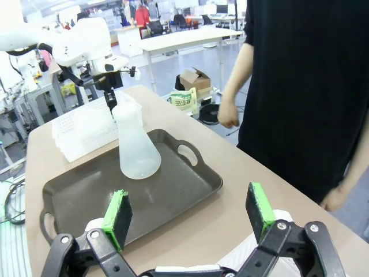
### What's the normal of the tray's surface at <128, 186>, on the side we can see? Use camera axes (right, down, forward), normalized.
x=-0.11, y=-0.79, z=-0.60

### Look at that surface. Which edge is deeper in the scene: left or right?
left

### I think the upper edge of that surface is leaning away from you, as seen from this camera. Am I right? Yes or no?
yes

